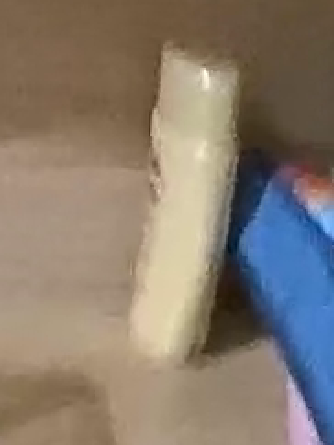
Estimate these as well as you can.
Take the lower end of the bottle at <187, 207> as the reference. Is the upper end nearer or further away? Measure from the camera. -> nearer
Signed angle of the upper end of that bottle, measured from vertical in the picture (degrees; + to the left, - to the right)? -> -7
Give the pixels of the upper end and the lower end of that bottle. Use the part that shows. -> <202, 53> and <163, 361>
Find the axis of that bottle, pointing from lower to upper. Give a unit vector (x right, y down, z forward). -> [0.15, -0.90, -0.41]
